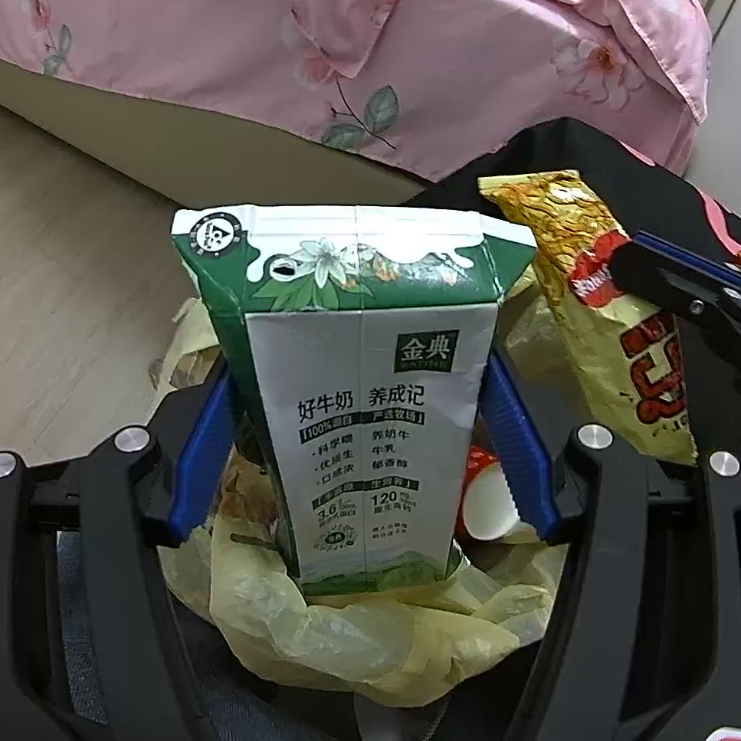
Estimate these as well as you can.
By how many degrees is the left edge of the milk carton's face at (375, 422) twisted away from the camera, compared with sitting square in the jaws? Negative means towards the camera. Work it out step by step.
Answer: Normal (right, down, forward): x=0.14, y=0.56, z=-0.82
Line between the fingertips: x=1.00, y=0.00, z=0.04
Result: -6
